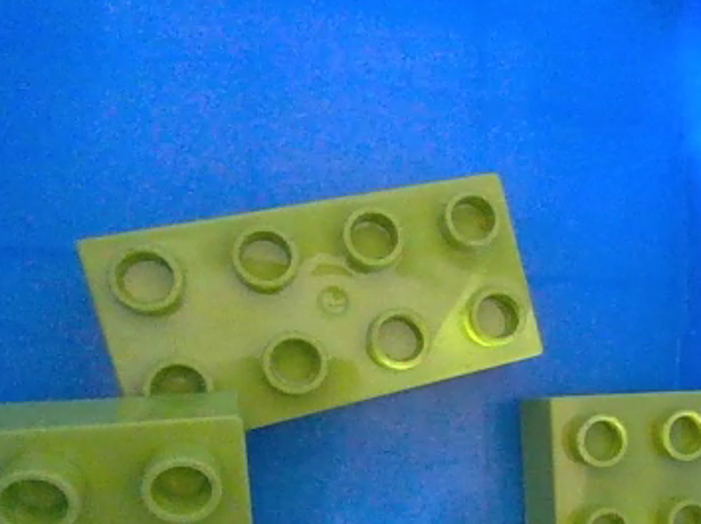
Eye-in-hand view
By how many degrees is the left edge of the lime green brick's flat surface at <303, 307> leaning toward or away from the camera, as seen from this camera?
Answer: toward the camera by 4°
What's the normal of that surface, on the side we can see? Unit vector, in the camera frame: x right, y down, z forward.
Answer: x=0.12, y=-0.17, z=-0.98
